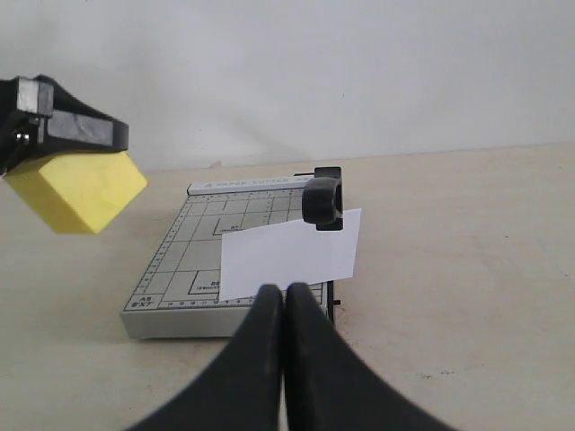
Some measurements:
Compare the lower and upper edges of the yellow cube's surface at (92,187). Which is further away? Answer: upper
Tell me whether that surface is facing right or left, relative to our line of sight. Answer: right
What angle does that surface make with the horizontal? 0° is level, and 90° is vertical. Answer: 72 degrees
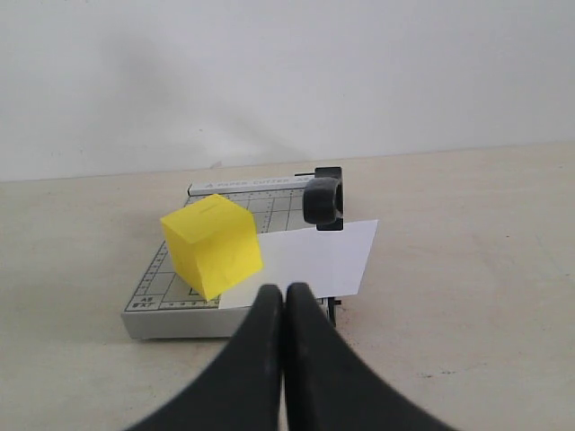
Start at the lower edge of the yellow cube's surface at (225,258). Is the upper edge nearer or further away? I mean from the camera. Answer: nearer
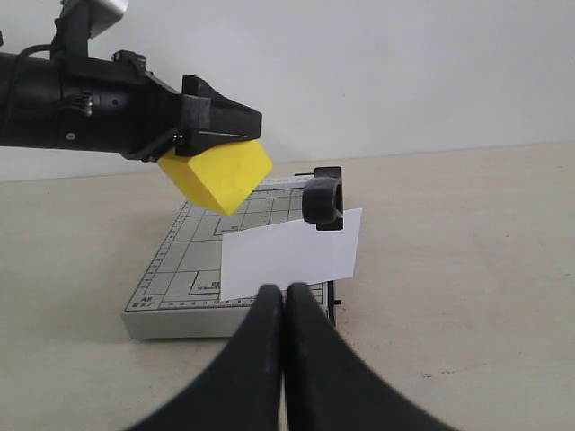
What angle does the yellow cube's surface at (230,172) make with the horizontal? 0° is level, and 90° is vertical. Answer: 80 degrees
